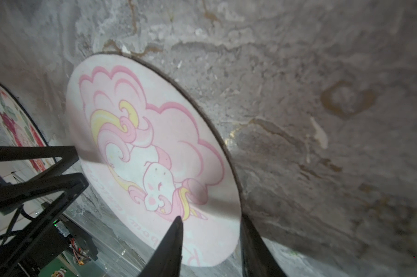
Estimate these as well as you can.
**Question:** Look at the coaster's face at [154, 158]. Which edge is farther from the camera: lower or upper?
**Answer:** Lower.

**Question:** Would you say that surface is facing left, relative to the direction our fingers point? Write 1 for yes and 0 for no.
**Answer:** 1

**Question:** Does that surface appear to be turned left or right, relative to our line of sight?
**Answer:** Left.

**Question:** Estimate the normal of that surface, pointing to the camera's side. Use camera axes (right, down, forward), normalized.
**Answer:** x=-0.47, y=0.40, z=-0.79

